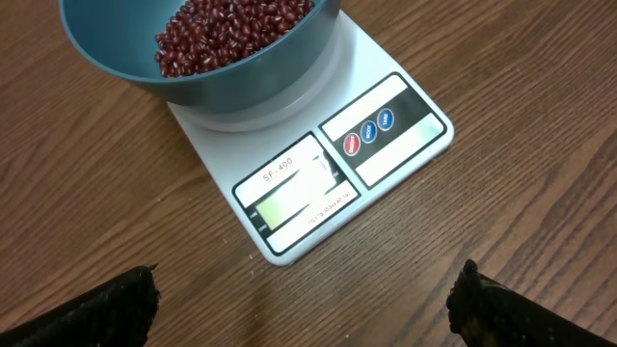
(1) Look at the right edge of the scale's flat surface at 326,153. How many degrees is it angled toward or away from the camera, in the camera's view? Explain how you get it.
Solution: Normal (right, down, forward): x=-0.10, y=-0.23, z=-0.97
Result: 3 degrees toward
